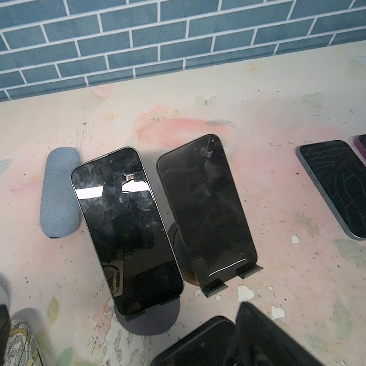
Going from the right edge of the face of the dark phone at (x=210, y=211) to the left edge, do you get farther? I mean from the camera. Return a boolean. False
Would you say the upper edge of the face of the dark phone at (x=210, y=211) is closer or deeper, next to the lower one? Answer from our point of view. Closer.
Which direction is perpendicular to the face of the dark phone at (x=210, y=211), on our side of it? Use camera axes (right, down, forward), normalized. (0.36, 0.10, -0.93)
